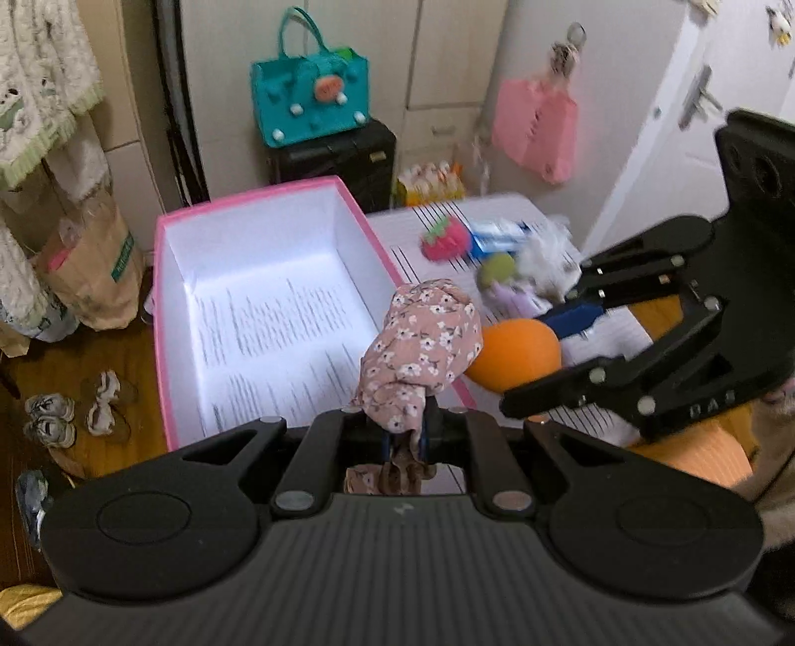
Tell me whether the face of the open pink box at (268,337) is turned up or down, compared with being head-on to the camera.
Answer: up
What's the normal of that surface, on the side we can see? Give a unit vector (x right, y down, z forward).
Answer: (0.14, -0.58, -0.80)
